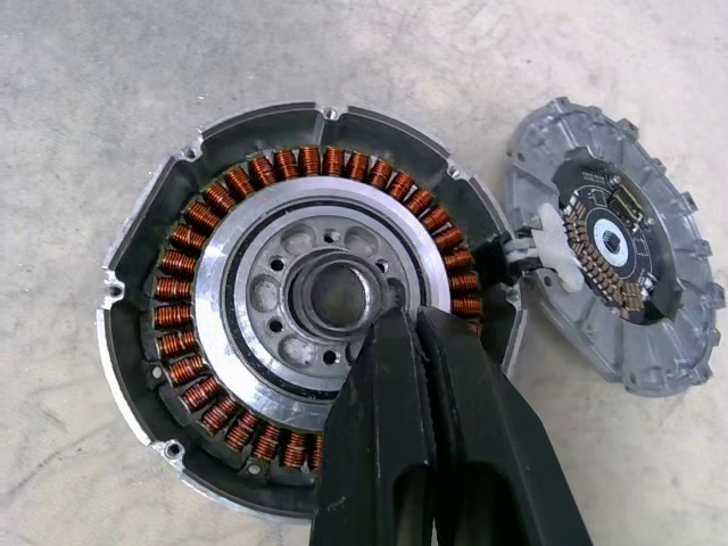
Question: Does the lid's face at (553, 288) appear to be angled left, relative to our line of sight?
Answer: no

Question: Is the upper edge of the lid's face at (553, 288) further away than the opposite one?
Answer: yes

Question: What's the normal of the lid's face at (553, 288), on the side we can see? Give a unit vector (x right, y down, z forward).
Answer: x=0.45, y=-0.30, z=-0.84

